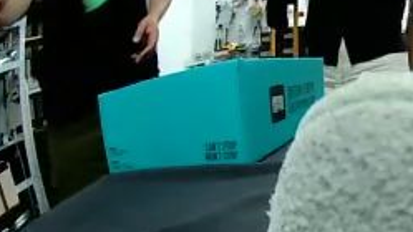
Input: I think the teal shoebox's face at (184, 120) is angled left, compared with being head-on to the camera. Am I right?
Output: yes
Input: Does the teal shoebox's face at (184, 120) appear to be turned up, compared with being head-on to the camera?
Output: no
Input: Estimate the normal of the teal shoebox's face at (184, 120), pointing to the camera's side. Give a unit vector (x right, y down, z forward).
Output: (-0.58, 0.16, -0.80)
